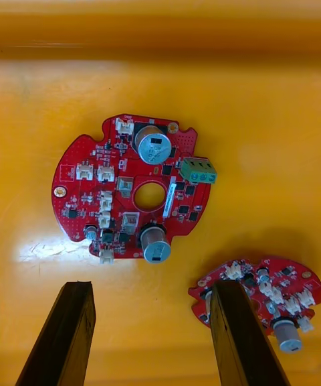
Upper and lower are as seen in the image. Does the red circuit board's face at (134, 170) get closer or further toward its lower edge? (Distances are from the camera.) further
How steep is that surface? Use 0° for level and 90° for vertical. 8 deg
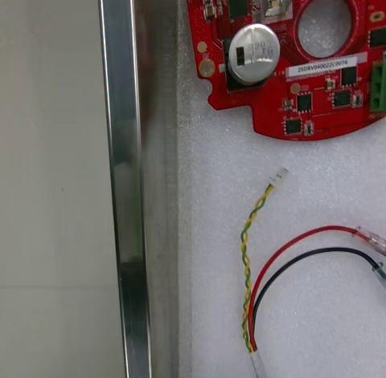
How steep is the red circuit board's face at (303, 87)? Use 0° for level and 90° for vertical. 9 deg
